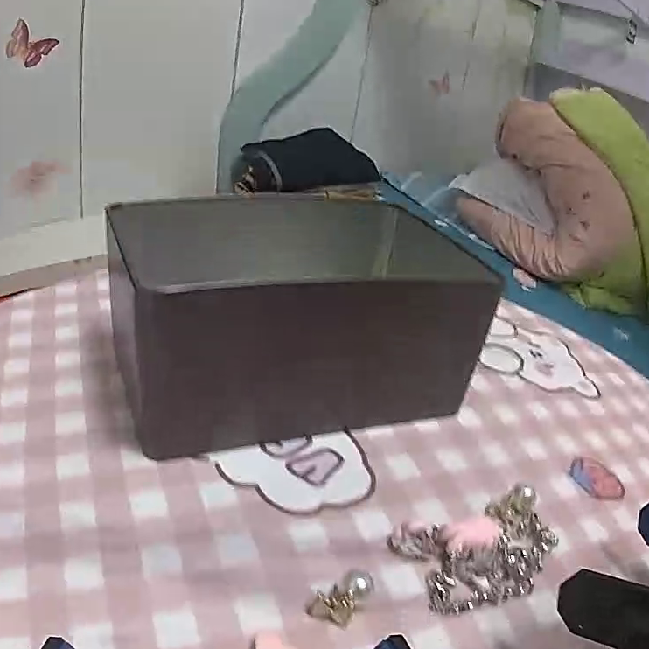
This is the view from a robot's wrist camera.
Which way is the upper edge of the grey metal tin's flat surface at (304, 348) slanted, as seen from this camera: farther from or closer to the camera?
Closer to the camera.

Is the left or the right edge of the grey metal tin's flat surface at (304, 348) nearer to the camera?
The left edge.

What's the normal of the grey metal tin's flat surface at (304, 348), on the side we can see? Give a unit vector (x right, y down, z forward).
[0.41, 0.51, -0.76]

